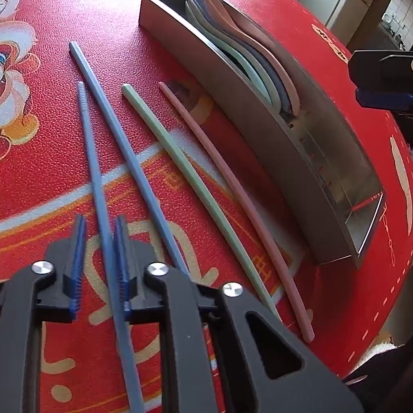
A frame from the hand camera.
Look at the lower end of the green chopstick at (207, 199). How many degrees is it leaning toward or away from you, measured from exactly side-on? 2° toward
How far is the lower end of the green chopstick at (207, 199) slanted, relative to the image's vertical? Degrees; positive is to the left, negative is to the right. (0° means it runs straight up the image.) -33
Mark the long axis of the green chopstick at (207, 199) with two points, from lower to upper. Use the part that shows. (276, 319) and (123, 84)
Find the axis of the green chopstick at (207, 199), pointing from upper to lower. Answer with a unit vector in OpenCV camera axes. x=0.56, y=0.83, z=0.00
